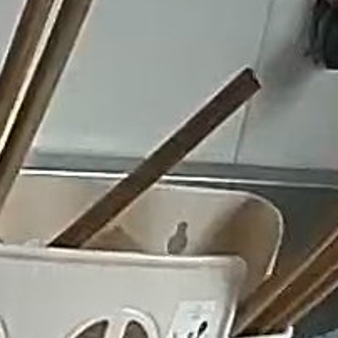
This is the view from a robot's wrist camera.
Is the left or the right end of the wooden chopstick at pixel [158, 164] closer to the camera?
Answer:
right
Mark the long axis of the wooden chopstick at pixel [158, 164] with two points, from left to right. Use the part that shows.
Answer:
[57, 252] and [256, 74]
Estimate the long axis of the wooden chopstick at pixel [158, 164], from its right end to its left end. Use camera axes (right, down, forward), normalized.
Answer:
[-0.74, 0.63, 0.23]
